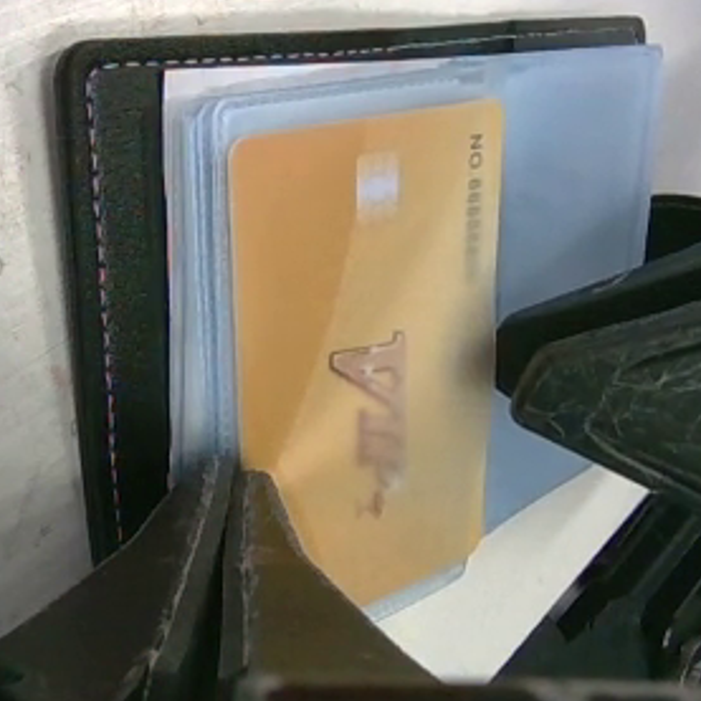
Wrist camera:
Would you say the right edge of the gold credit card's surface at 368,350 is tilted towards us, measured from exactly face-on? no
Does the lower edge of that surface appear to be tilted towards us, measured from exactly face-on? no
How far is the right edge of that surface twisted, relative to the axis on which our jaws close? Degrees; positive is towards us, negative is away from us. -41
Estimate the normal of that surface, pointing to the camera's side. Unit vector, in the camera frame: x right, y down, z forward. (0.70, 0.22, -0.68)
